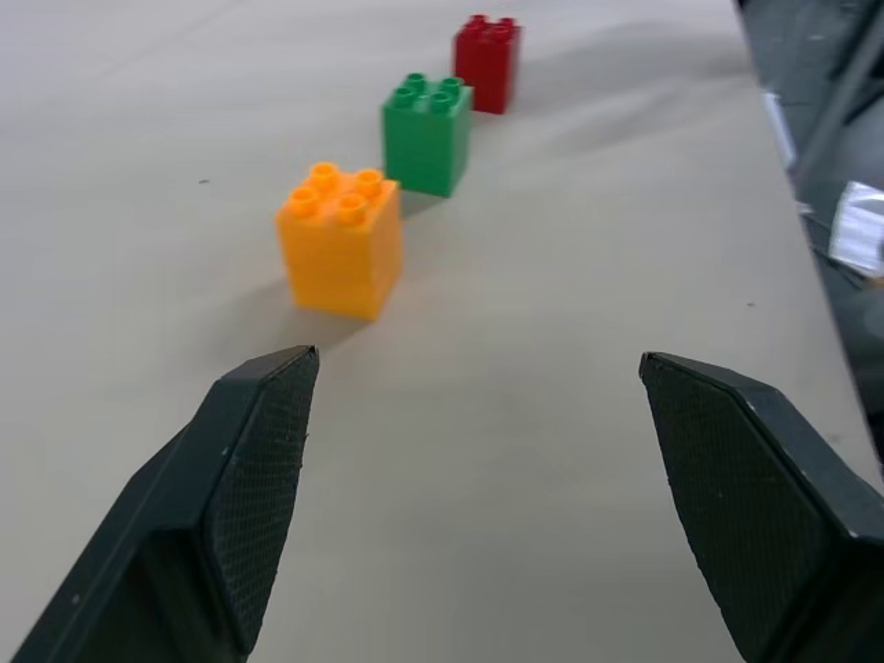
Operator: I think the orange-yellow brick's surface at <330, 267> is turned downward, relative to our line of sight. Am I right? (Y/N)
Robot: Y
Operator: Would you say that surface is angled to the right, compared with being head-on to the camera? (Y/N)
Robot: N
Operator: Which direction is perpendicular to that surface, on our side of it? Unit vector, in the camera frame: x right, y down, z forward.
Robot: (-0.24, 0.63, -0.74)
